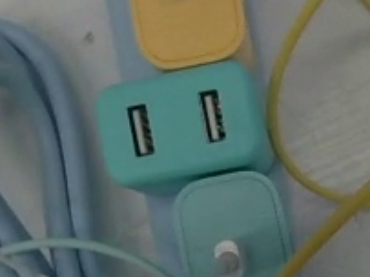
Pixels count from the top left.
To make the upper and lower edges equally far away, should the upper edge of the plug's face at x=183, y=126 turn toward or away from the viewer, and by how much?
Turn it toward the viewer by 6°
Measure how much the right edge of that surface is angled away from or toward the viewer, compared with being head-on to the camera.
Toward the viewer by 10°
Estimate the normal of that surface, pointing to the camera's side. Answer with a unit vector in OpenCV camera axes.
x=-0.17, y=-0.09, z=-0.98
